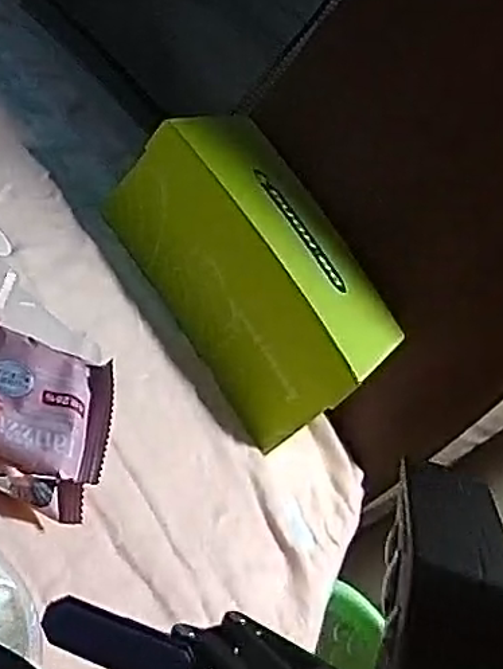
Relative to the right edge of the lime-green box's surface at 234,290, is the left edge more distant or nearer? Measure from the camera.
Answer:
More distant
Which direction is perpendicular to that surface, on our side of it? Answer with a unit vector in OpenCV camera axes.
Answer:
(-0.40, 0.19, -0.90)
